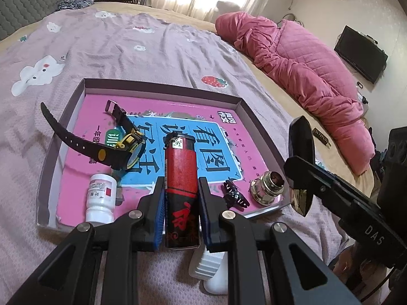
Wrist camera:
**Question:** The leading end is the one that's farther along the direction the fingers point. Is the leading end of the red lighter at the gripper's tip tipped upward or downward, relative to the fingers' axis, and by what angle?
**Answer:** up by 50°

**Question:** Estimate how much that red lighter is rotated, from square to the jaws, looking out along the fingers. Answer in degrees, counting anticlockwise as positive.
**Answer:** 1

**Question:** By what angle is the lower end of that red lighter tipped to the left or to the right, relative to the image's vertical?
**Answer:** right by 1°

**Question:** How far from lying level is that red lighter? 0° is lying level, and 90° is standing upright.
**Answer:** 18°

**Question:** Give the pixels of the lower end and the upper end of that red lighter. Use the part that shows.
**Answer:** (182,249) and (181,131)

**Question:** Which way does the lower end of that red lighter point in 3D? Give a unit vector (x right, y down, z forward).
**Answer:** x=0.06, y=0.94, z=-0.34

